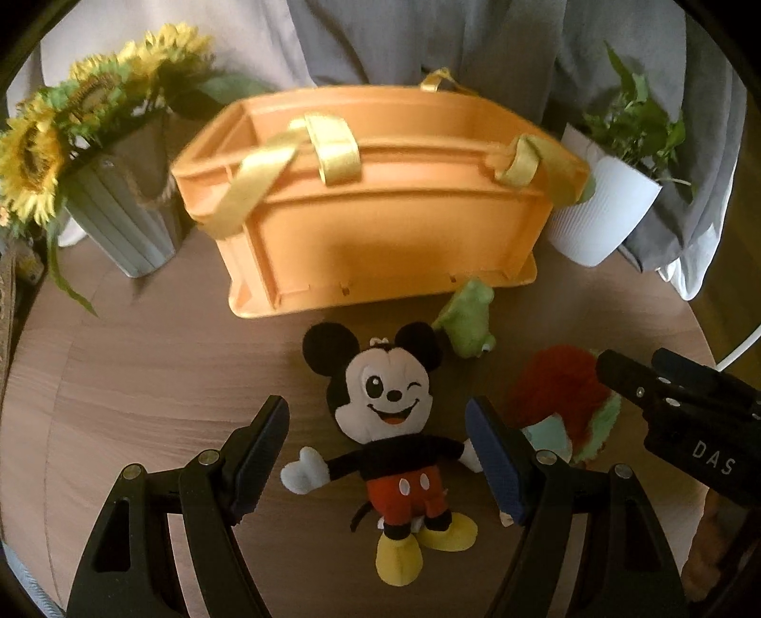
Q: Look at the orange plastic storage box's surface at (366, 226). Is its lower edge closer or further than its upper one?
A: further
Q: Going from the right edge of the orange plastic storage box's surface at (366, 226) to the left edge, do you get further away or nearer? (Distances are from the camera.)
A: nearer
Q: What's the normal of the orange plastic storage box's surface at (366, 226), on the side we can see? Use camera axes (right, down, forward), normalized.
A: x=0.20, y=0.85, z=-0.49
